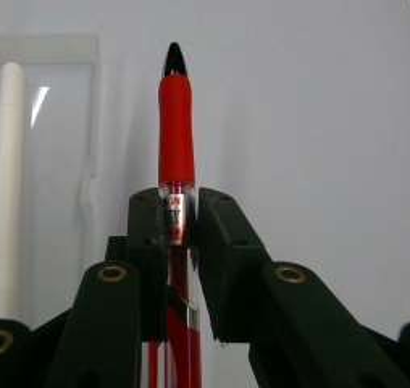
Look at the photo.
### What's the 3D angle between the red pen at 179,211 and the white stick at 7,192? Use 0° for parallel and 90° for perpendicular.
9°

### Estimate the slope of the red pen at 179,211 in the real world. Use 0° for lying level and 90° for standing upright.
7°

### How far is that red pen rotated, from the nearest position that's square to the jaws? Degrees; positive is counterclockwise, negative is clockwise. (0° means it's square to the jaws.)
1

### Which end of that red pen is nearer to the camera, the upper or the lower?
The lower end

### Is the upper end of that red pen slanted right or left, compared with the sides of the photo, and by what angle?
2° left

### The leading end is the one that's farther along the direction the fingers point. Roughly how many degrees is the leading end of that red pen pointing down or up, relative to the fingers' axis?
58° up

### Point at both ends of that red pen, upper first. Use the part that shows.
174,42 and 185,386

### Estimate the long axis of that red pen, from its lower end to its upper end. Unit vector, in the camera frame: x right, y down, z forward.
(-0.05, -0.97, 0.25)

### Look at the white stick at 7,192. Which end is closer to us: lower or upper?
The lower end

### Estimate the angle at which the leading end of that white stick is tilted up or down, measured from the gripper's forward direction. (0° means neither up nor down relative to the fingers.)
51° up

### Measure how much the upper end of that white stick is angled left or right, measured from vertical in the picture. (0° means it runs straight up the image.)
3° right

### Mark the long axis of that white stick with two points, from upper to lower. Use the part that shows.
13,64 and 2,320

